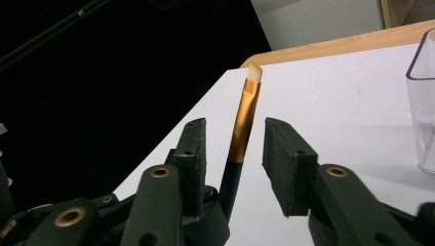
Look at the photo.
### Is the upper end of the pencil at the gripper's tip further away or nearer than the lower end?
Nearer.

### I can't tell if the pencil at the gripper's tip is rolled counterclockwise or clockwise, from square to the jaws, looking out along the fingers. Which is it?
CW.

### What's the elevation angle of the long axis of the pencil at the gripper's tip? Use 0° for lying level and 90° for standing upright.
45 degrees.

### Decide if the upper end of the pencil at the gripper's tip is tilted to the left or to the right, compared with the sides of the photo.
Right.

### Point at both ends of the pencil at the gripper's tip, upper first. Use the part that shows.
(257,64) and (222,219)

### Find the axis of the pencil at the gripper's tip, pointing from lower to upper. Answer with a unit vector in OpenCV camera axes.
(0.17, -0.94, -0.29)

